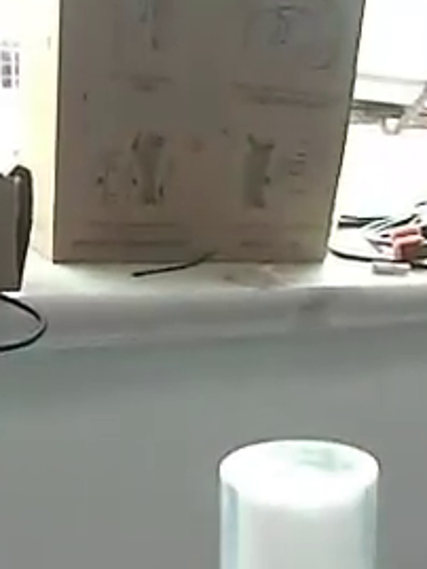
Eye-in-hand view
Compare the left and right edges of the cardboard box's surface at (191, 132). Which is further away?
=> The right edge
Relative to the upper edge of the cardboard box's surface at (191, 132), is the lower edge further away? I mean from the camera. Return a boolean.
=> True
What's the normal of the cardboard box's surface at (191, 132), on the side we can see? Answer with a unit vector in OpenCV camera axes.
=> x=0.46, y=0.26, z=-0.85
